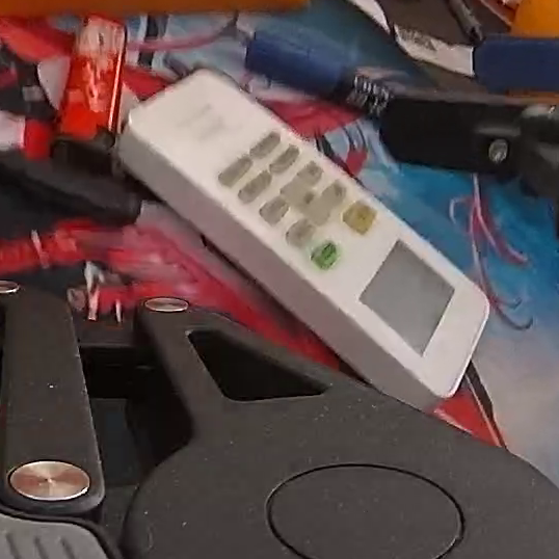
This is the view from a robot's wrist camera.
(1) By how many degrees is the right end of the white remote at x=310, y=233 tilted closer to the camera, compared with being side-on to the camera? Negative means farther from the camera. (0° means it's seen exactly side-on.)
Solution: 5
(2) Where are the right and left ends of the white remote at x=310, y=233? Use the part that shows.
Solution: x=464, y=378 and x=144, y=94
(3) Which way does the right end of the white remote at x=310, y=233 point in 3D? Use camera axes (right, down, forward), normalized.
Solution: [0.75, 0.66, -0.07]
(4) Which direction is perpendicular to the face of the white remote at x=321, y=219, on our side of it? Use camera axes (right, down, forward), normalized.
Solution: [0.47, -0.60, -0.65]
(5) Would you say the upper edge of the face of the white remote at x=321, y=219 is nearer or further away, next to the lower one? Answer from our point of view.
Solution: Further away
